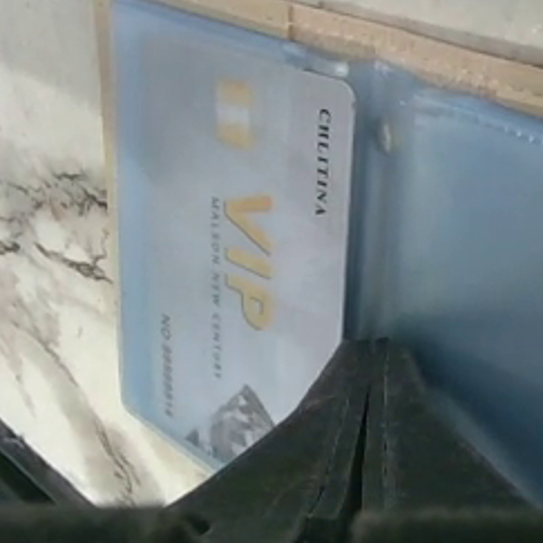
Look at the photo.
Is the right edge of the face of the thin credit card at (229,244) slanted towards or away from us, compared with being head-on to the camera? towards
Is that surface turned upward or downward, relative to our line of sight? down
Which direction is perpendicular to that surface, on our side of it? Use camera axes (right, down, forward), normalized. [-0.72, 0.27, -0.63]
